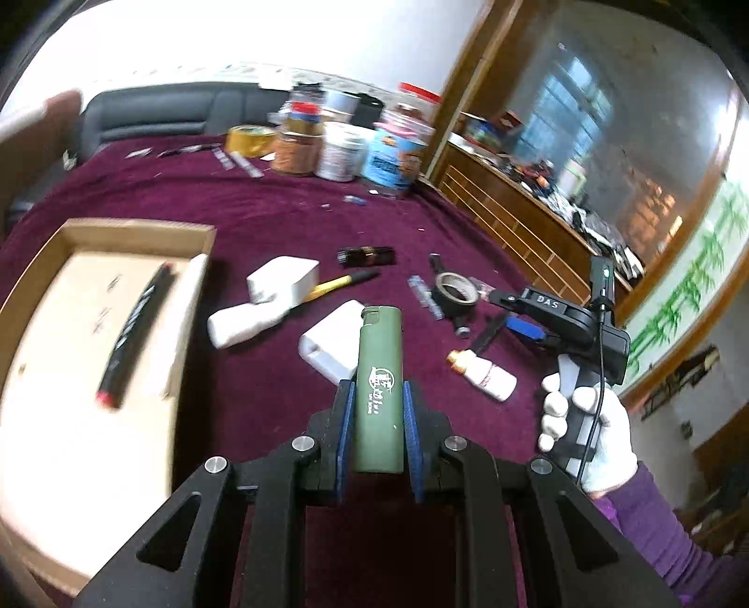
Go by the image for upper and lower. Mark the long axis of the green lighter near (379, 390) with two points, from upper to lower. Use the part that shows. (382, 306) and (376, 473)
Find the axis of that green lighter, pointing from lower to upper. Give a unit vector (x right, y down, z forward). x=0.04, y=-0.77, z=0.64
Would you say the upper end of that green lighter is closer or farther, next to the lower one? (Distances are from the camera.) farther
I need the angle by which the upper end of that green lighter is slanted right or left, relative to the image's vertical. right by 2 degrees
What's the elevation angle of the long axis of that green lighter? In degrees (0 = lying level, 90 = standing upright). 8 degrees
